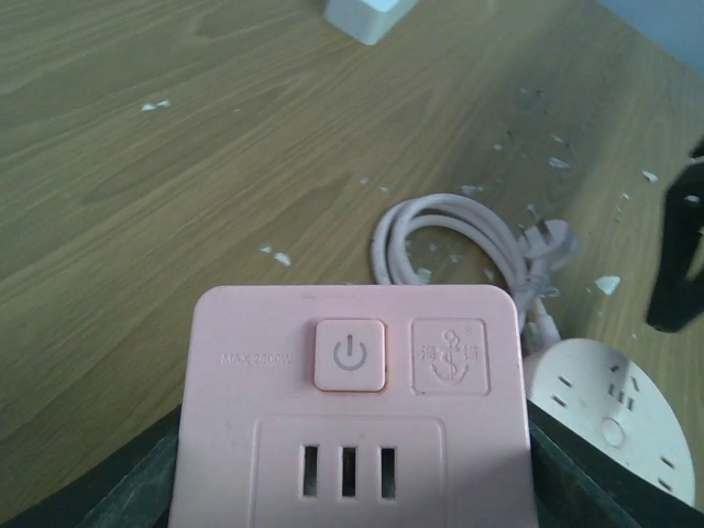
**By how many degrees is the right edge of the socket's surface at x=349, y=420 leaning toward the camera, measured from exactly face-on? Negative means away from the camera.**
4

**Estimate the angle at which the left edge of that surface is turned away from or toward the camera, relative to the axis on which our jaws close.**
away by 3 degrees

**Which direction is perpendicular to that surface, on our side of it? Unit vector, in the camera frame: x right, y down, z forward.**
[-0.06, -0.33, -0.94]

